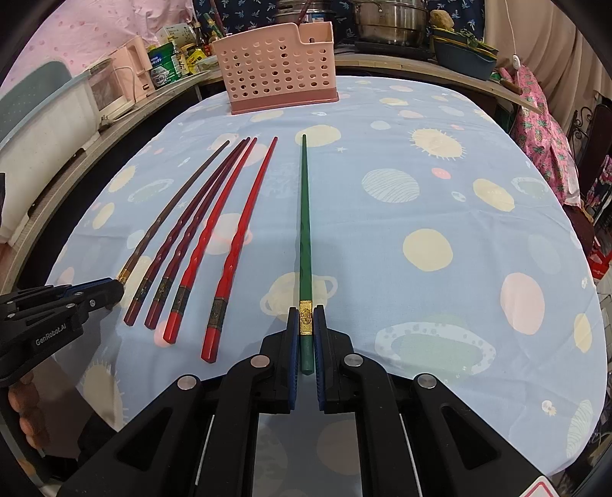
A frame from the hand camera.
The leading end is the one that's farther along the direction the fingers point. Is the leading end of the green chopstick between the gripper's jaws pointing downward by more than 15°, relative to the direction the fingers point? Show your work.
Ends: upper column 304, row 134; lower column 306, row 374
Axis, lower to upper (right, down, forward): (-0.01, -0.78, 0.63)
Fingers: (0.00, -0.22, 0.98)
Result: No
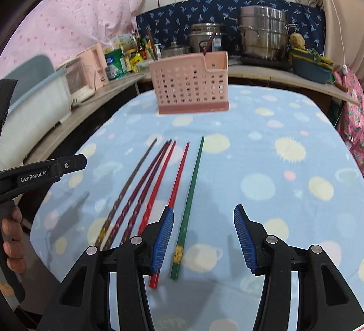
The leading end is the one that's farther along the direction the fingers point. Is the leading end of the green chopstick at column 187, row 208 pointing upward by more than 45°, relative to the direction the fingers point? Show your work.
Ends: upper column 203, row 136; lower column 173, row 279
Axis, lower to upper (right, down, forward): (0.22, -0.72, 0.66)
Fingers: (0.13, -0.22, 0.97)
Result: No
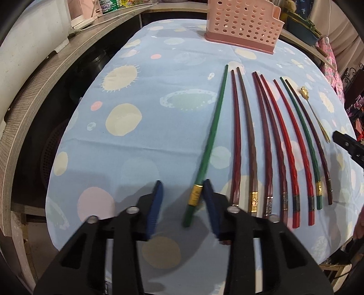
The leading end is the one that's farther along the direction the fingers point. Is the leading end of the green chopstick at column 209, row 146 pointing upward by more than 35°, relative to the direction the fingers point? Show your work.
Ends: upper column 226, row 64; lower column 185, row 227
Axis, lower to upper (right, down, forward): (0.30, -0.87, 0.39)
Fingers: (-0.01, -0.27, 0.96)
Result: Yes
